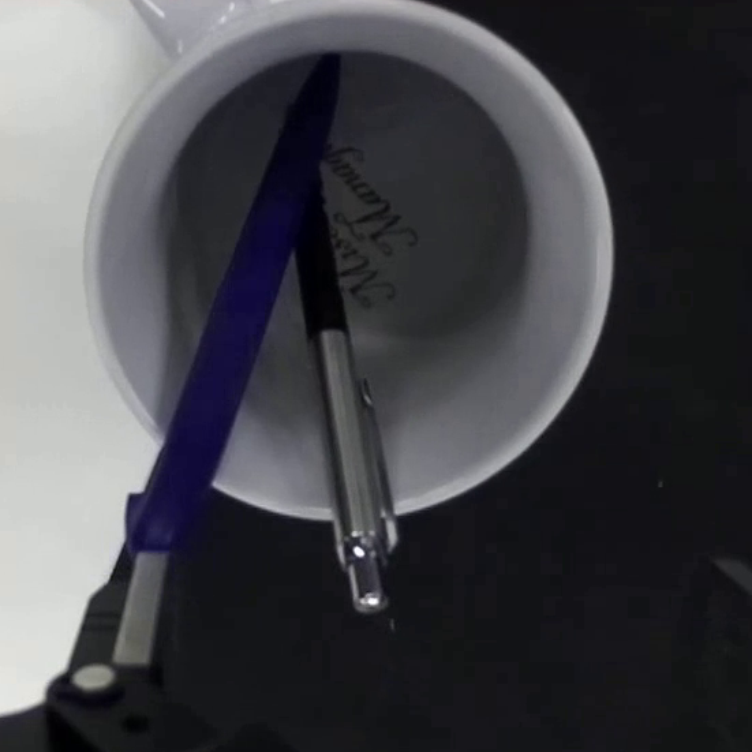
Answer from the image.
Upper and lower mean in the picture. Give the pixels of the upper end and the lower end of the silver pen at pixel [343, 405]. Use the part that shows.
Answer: [302, 193] and [382, 611]
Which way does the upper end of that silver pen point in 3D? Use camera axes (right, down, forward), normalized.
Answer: x=-0.17, y=-0.77, z=0.62
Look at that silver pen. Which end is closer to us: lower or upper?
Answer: Lower
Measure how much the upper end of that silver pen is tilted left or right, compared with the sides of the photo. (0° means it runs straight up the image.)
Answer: Left by 11°
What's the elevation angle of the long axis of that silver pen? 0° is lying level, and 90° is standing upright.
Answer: 56°
